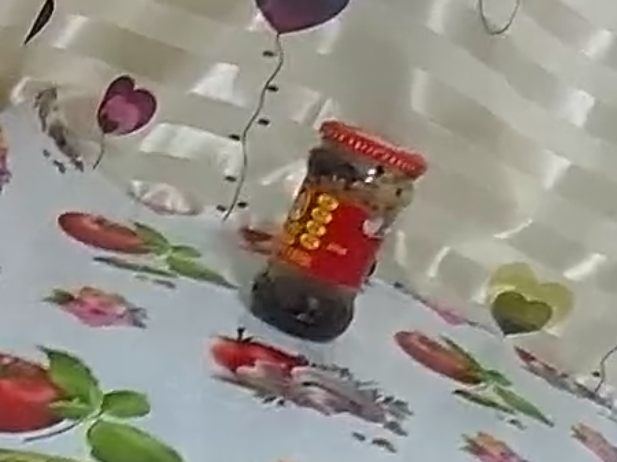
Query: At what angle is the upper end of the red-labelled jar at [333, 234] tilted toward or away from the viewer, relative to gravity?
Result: 1° away
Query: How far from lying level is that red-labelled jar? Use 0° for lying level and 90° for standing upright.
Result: 89°
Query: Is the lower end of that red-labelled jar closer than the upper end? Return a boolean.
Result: False
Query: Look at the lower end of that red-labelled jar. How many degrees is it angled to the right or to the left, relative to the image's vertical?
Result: 24° left
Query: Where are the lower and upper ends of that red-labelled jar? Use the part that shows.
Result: [289, 333] and [377, 136]
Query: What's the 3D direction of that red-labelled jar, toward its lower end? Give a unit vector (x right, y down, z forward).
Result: [-0.37, 0.90, 0.22]
